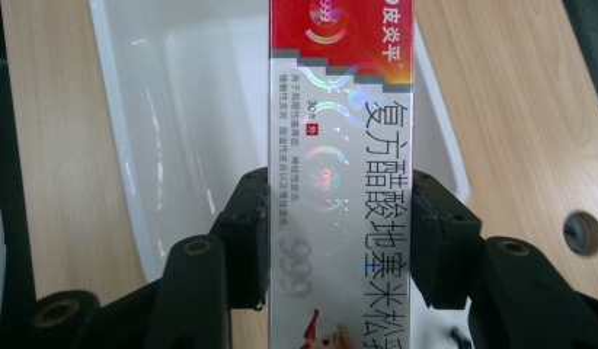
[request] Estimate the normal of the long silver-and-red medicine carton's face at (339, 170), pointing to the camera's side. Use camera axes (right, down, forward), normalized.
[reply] x=-0.03, y=0.00, z=-1.00
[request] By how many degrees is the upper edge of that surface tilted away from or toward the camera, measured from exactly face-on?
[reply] 1° away.
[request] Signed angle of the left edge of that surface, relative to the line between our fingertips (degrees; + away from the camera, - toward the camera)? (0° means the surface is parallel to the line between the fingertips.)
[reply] 1
